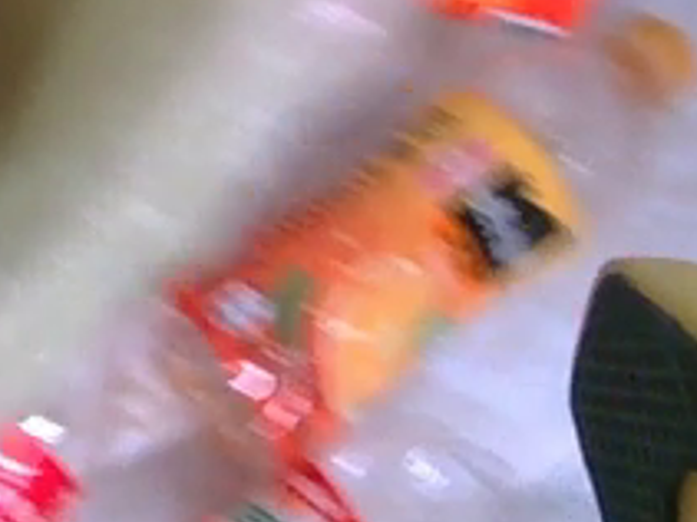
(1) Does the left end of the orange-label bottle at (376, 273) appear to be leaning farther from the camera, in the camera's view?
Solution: No.
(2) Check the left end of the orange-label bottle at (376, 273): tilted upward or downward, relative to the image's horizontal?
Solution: Down.
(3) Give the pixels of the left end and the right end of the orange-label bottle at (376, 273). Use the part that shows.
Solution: (213, 403) and (539, 142)
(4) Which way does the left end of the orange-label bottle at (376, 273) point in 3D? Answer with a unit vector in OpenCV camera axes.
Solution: (-0.73, 0.58, -0.38)
